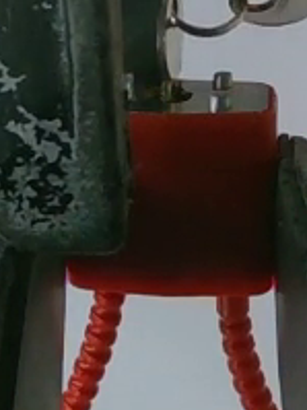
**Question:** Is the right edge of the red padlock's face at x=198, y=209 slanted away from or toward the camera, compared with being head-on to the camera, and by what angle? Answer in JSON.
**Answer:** {"direction": "toward", "degrees": 1}

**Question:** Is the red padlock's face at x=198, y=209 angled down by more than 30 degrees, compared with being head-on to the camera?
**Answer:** No

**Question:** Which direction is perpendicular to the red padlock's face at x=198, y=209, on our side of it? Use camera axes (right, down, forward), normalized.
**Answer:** x=-0.07, y=0.32, z=-0.94

